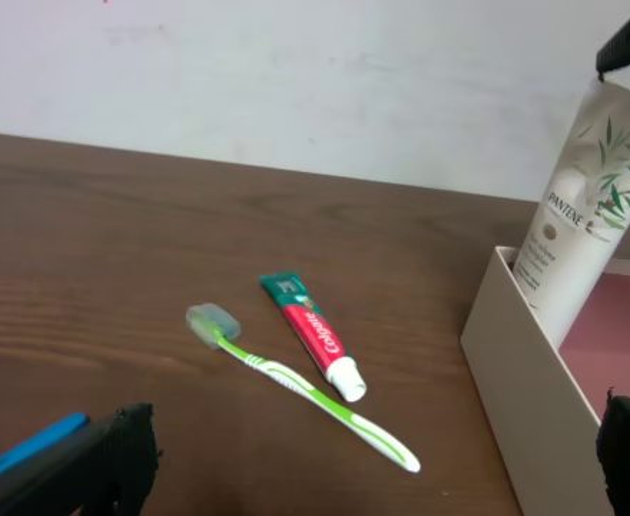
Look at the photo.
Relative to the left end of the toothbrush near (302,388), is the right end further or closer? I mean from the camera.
Closer.
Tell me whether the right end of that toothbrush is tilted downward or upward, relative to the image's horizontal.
Down.
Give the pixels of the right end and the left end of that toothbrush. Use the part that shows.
(421,465) and (186,312)
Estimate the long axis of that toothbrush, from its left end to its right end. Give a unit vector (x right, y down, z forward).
x=0.79, y=0.41, z=-0.45
